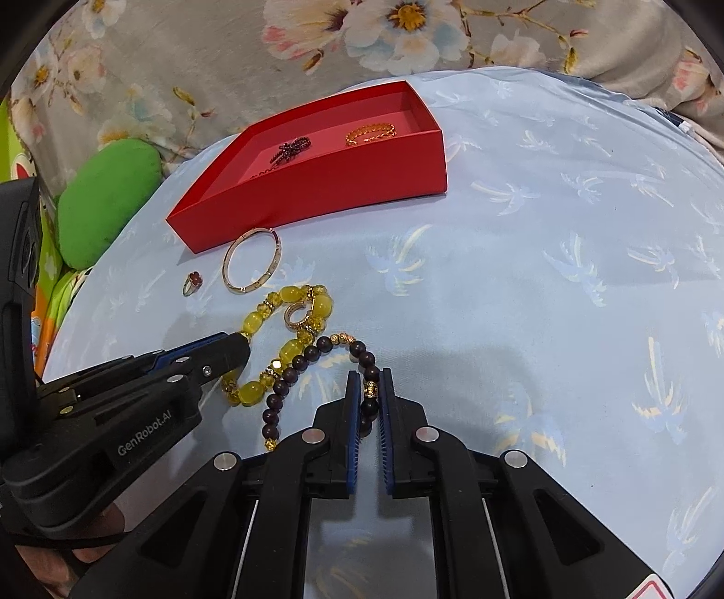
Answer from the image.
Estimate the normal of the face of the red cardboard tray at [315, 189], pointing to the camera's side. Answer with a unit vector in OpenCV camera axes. (-0.01, 0.82, -0.58)
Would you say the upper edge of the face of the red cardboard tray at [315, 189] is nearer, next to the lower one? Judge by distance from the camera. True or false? true
